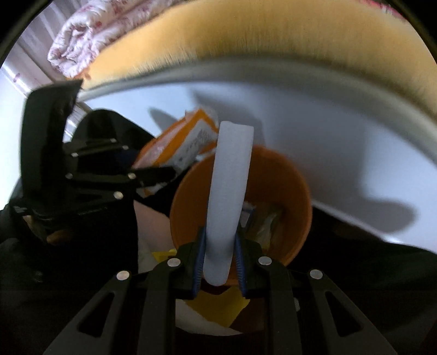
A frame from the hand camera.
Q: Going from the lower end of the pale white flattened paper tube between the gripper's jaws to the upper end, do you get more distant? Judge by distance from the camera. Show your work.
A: Ends: upper (237, 122); lower (212, 285)
Axis, lower to upper (right, down, forward): [0.13, -0.97, -0.21]
Result: no
